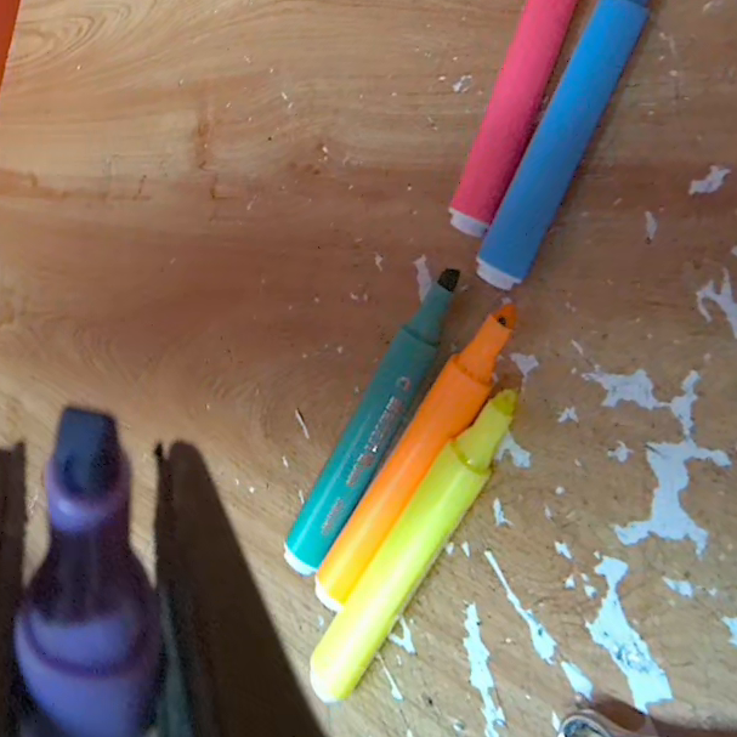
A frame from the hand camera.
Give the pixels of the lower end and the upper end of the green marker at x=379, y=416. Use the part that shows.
x=296, y=571 and x=457, y=271
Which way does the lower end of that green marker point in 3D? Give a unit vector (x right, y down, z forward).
x=-0.50, y=0.81, z=0.32
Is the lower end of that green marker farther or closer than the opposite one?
farther
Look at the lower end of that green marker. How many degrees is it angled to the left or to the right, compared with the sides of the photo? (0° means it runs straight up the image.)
28 deg left
